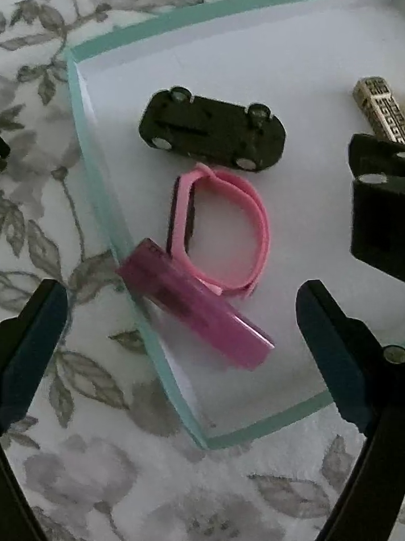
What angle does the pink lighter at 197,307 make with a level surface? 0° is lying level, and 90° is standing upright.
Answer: 20°
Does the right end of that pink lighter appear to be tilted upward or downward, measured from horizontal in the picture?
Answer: down
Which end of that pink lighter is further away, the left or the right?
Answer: the right end
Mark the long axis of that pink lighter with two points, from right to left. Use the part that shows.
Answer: 265,359 and 131,252
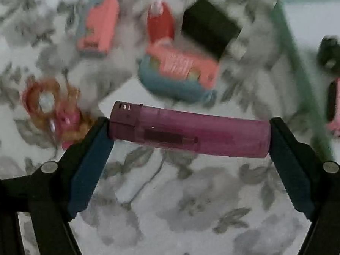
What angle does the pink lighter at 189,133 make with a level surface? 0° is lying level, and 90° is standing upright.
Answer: 0°
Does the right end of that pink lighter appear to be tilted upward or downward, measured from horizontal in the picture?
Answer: down
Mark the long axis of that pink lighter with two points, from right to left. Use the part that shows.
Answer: 270,142 and 109,118
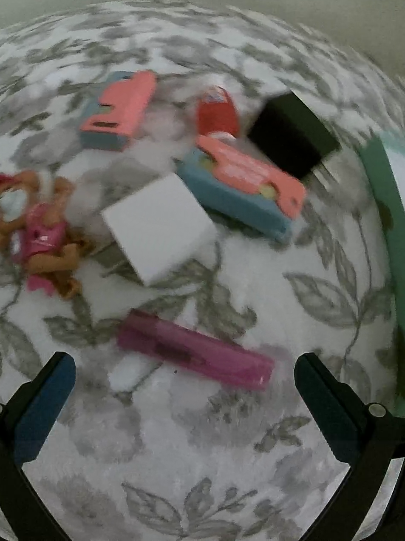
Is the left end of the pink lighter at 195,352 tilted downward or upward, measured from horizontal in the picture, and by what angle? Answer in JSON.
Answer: {"direction": "up", "degrees": 21}
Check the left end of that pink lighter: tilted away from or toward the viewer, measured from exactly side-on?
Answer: toward
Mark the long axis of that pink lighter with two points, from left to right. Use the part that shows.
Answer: 122,322 and 270,377
